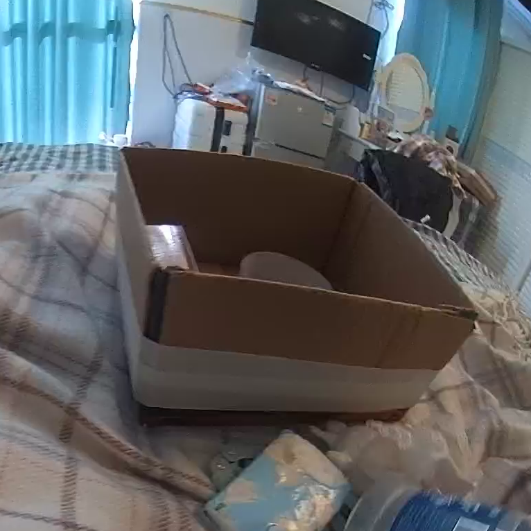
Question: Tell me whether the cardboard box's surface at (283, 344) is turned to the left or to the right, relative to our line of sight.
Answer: right

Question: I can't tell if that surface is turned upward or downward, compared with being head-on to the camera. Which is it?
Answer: down

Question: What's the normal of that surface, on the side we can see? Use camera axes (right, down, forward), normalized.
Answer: (0.31, 0.51, -0.80)

